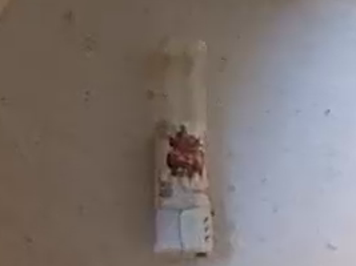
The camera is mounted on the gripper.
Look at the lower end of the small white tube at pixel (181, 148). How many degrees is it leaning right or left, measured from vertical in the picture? left by 1 degree
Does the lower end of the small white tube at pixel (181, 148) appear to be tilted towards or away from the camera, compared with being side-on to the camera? towards the camera
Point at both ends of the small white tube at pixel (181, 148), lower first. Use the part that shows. (182, 255) and (184, 41)
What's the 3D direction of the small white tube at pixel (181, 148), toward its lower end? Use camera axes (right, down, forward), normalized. (-0.03, 0.87, -0.50)
